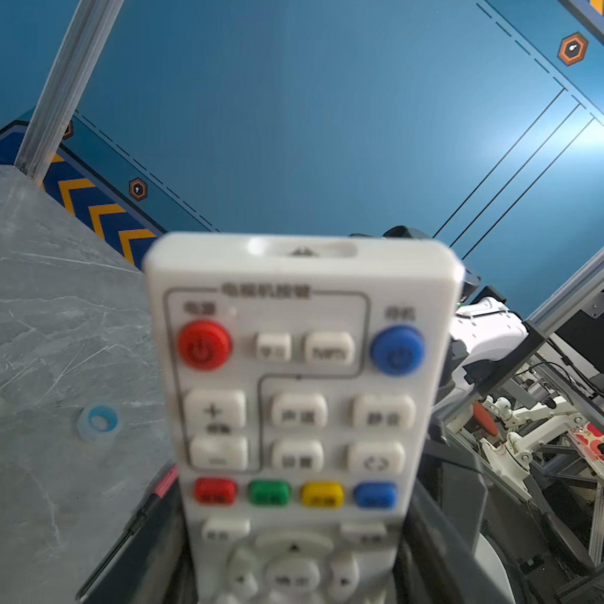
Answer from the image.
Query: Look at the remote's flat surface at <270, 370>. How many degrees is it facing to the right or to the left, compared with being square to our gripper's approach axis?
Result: left by 1°
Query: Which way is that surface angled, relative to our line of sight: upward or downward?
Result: down
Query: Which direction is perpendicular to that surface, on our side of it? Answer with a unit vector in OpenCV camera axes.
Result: [0.02, 0.44, -0.90]
